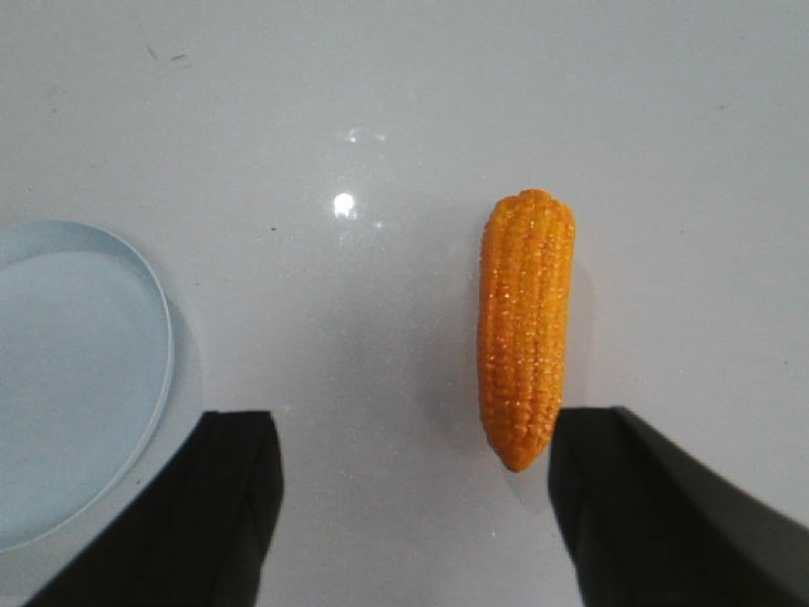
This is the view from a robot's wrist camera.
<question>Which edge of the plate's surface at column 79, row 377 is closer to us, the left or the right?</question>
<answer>The right edge.</answer>
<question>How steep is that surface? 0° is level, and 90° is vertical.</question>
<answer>1°.</answer>
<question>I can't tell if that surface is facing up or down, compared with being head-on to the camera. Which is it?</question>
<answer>Up.</answer>
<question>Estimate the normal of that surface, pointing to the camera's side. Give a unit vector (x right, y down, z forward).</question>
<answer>[-0.12, -0.36, -0.93]</answer>
